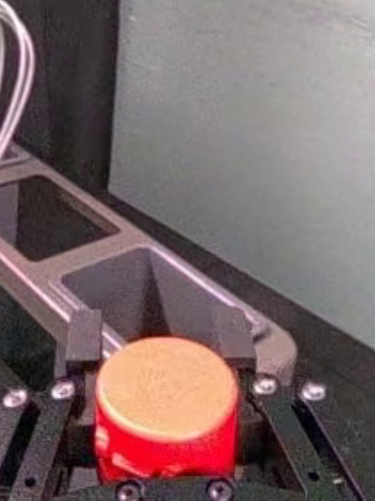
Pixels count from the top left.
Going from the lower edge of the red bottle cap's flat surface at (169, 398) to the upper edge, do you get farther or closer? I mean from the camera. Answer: Farther
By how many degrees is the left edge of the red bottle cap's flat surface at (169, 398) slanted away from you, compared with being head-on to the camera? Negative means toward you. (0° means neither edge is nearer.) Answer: 0
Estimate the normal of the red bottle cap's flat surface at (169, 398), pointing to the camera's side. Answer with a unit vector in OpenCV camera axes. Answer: x=0.01, y=-0.86, z=-0.51
